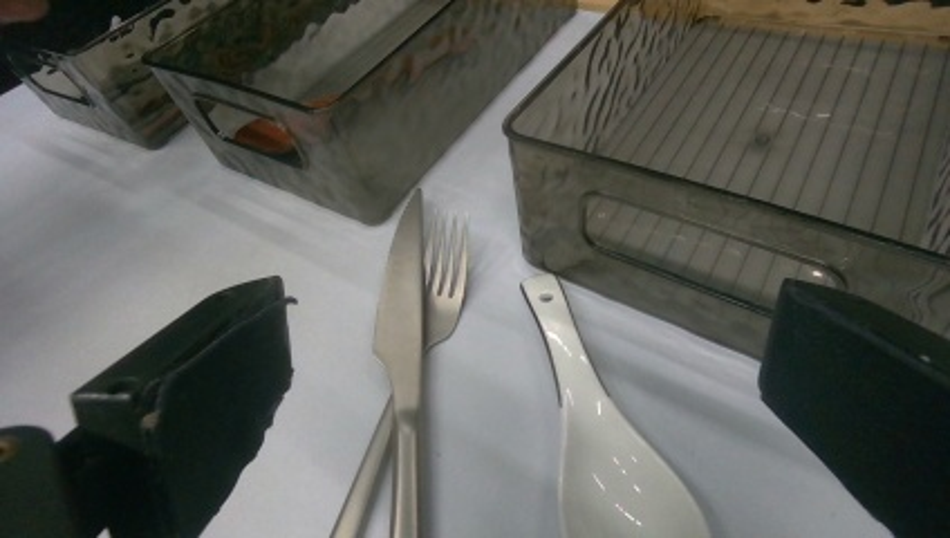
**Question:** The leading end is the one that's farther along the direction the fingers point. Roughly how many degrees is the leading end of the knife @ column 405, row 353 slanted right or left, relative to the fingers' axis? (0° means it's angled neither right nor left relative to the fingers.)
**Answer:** left by 6 deg

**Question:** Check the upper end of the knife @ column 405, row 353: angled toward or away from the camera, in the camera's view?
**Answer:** away

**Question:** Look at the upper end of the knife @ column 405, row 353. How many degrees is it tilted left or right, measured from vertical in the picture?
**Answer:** left by 1 deg

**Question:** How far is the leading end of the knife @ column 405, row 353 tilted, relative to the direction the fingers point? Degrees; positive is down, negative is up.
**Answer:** -36

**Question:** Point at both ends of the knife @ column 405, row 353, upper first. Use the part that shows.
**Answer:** column 403, row 189 and column 406, row 536

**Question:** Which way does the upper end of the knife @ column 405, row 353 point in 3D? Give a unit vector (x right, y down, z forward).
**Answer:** [-0.09, -0.81, 0.58]

